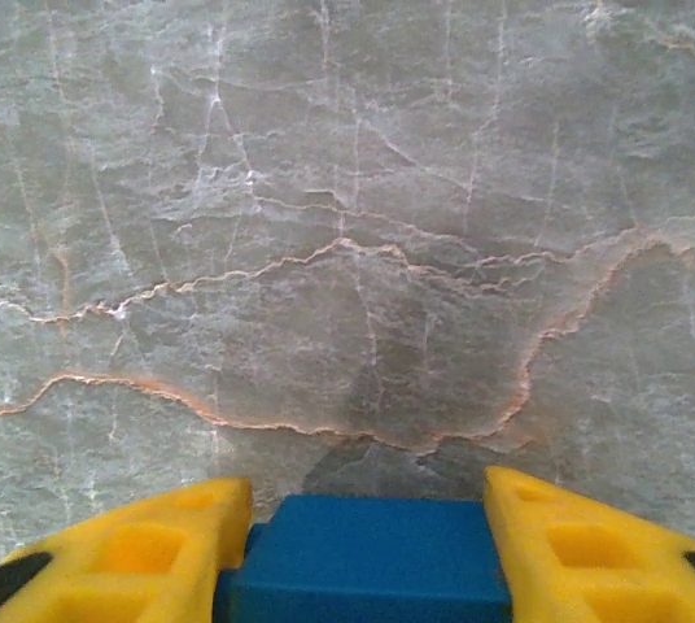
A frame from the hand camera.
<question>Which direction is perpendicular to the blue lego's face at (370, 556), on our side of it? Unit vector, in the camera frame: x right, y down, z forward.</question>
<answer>[0.03, -0.99, -0.11]</answer>
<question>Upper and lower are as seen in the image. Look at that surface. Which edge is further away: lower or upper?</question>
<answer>Upper.</answer>
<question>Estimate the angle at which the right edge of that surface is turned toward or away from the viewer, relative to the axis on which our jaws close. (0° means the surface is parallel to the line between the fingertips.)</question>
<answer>Away by 2 degrees.</answer>
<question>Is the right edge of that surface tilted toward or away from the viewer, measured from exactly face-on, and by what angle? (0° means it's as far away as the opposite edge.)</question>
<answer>Away by 4 degrees.</answer>
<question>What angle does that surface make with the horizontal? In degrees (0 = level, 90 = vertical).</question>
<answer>86 degrees.</answer>
